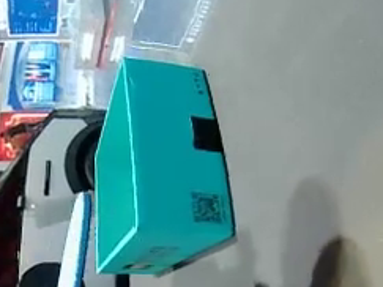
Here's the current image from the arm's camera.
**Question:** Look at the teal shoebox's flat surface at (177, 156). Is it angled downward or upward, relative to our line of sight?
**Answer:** Up

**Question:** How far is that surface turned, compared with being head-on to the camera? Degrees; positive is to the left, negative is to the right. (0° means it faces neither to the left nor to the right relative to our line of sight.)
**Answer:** -24

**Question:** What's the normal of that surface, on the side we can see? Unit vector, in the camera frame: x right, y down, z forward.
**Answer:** x=0.40, y=-0.50, z=-0.77

